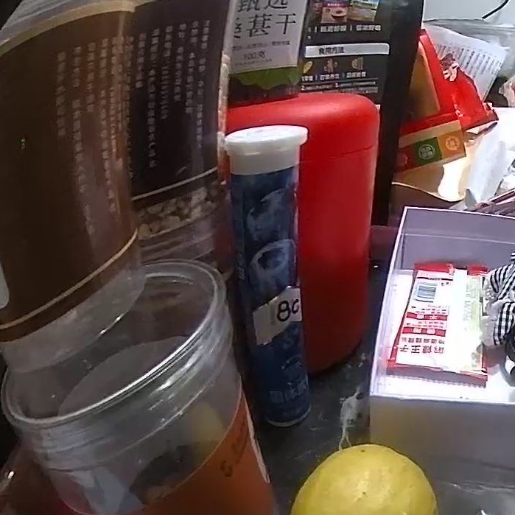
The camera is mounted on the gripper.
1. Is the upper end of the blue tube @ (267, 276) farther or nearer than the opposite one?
Nearer.
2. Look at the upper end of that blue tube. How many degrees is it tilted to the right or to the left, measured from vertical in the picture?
3 deg to the left.
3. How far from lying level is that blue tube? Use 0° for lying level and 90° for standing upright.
88 deg.
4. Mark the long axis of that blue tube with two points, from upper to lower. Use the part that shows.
(268, 125) and (286, 427)
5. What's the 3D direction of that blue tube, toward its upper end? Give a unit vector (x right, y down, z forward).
[-0.10, -0.92, -0.39]
